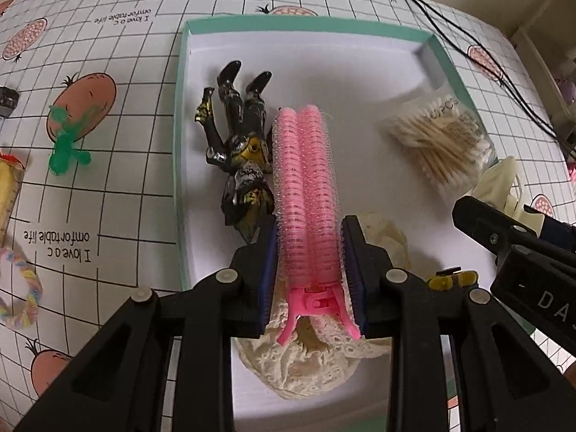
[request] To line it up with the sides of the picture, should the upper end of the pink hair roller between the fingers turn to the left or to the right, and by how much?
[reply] Turn it to the right by 6°.
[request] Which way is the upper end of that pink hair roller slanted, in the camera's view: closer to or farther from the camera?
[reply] Farther from the camera.
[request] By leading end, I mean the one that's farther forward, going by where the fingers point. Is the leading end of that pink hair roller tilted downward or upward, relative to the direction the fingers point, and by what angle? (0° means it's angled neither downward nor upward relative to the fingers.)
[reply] Upward by 52°.
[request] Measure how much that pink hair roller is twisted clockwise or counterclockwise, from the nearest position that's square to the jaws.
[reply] Counterclockwise by 7°.
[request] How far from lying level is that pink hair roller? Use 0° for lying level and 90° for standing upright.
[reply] 2°.
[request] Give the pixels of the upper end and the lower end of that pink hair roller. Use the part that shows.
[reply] (296,107) and (320,343)
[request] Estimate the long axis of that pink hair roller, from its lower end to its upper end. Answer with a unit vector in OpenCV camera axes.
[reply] x=-0.08, y=-0.98, z=0.17
